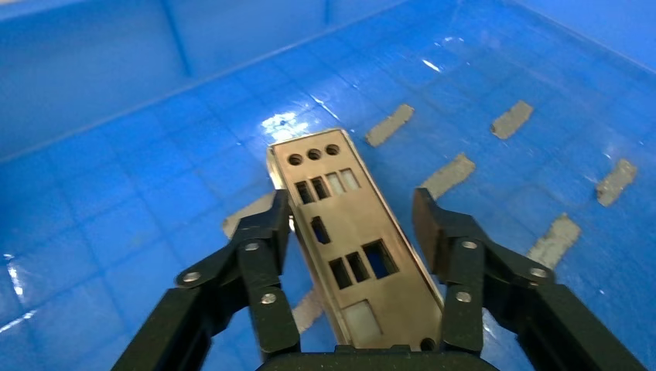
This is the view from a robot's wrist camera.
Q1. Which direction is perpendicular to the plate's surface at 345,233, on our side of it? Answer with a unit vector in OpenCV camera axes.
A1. (0.05, -0.58, -0.81)

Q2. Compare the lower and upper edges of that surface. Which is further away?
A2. the upper edge

